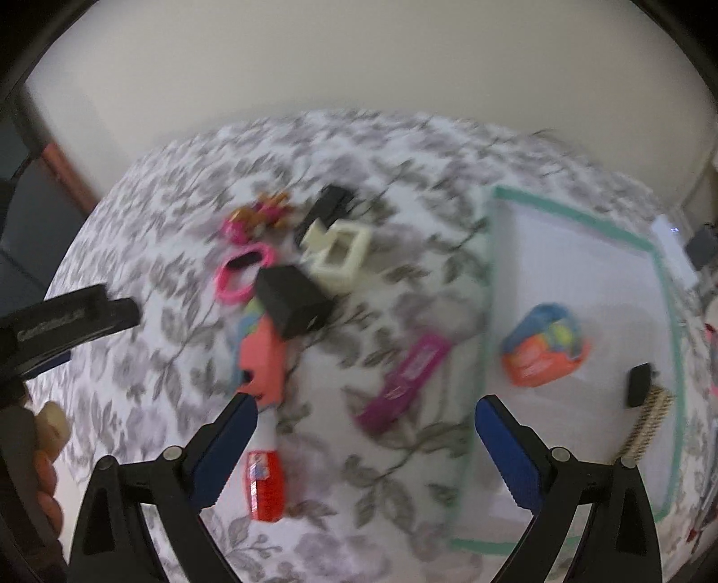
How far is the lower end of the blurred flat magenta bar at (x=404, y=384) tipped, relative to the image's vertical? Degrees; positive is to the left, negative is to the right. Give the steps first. Ends: lower (x=366, y=432); upper (x=441, y=334)
Result: 38
